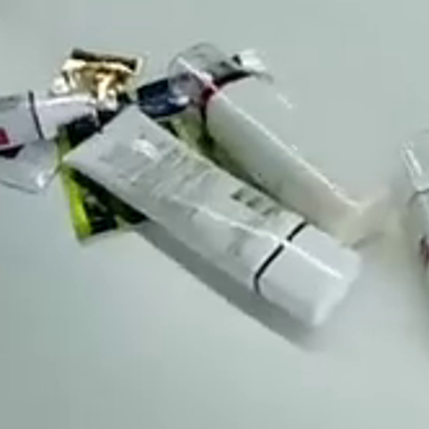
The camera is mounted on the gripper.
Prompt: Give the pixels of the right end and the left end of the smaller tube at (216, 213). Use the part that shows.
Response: (341, 300) and (94, 120)

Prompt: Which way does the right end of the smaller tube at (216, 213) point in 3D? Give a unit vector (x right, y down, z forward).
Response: x=0.67, y=0.50, z=-0.55

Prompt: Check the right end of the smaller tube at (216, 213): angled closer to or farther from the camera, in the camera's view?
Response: closer

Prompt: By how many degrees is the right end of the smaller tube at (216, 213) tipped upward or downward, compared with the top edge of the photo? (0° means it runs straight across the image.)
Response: down by 36°

